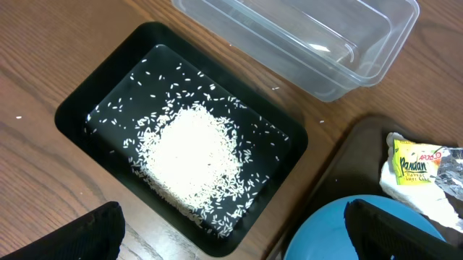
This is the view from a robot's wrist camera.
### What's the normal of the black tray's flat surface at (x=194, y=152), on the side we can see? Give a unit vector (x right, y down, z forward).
[0.04, -0.21, -0.98]

